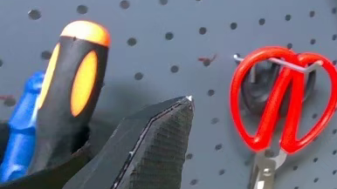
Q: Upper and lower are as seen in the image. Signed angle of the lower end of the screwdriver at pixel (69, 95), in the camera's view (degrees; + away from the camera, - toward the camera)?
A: 8
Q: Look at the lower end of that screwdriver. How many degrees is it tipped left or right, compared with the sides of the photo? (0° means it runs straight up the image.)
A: 14 degrees left.
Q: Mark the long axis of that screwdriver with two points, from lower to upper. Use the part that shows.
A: (50, 175) and (88, 21)
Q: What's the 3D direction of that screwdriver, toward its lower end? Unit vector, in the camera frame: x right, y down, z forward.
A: x=-0.22, y=0.97, z=0.08
